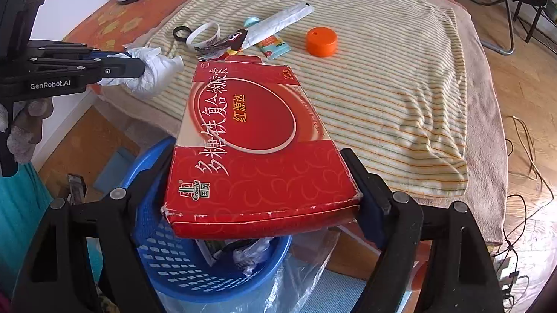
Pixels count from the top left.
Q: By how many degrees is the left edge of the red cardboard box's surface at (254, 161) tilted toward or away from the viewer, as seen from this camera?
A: 4° toward
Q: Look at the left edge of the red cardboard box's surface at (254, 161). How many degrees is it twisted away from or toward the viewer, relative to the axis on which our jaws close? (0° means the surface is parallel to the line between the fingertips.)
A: 3° toward
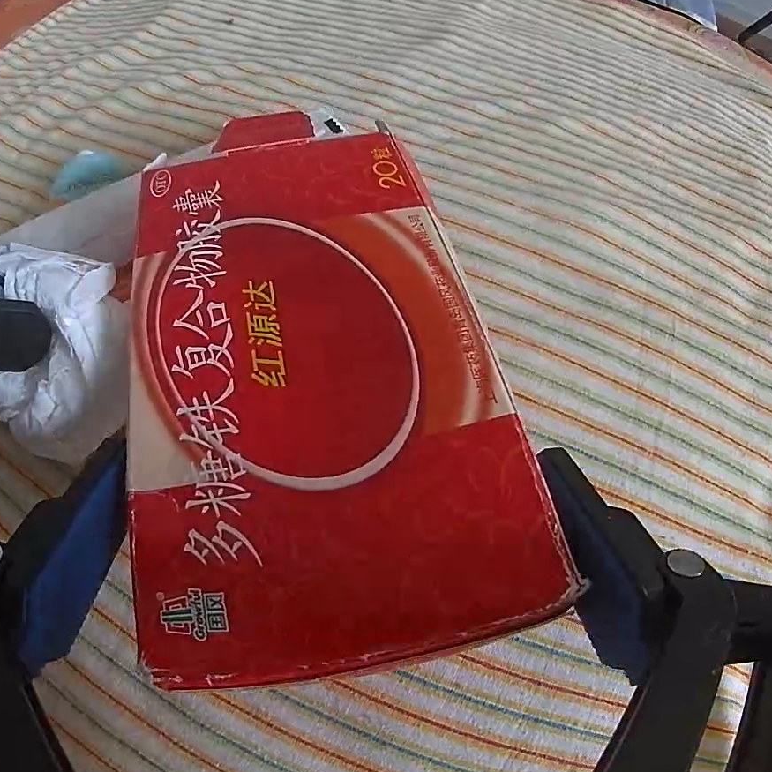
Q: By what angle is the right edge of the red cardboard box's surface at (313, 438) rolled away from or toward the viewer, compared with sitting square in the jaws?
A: 3° toward
